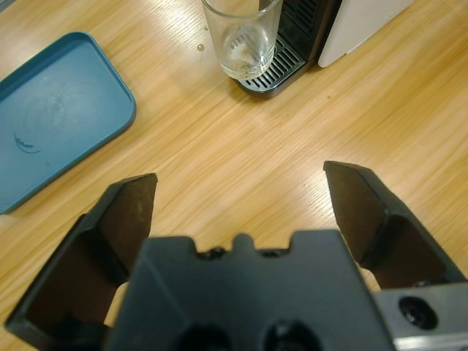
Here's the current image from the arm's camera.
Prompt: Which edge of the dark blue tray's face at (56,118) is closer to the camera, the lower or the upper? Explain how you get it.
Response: Normal (right, down, forward): (-0.06, -0.20, -0.98)
Result: The lower edge

